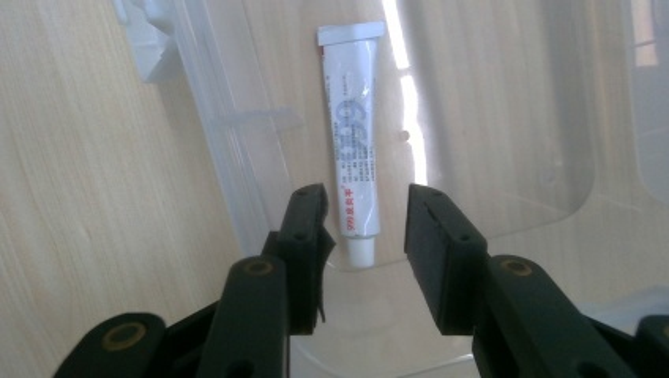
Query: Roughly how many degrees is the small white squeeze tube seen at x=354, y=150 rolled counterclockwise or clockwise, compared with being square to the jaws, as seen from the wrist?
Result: CCW by 5°.
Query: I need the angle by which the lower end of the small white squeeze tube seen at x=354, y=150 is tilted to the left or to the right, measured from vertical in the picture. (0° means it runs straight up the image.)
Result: Right by 4°.
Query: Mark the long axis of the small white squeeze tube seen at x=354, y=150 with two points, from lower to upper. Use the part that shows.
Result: x=362, y=268 and x=345, y=24
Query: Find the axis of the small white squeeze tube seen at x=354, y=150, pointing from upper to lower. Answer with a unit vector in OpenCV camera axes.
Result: [0.07, 1.00, 0.07]
